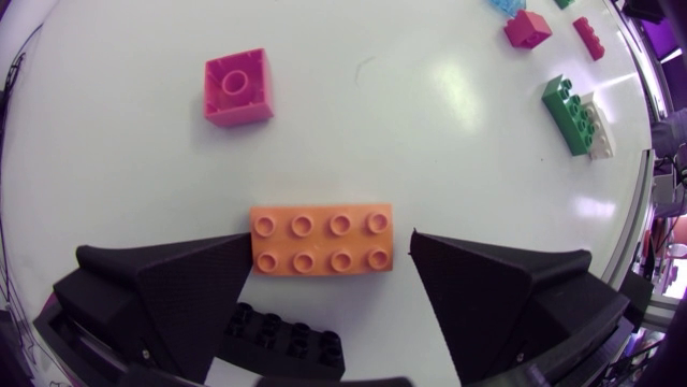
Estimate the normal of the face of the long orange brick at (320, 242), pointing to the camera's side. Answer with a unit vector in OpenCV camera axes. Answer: x=0.07, y=-0.04, z=-1.00
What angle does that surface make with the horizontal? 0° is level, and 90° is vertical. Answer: 2°.
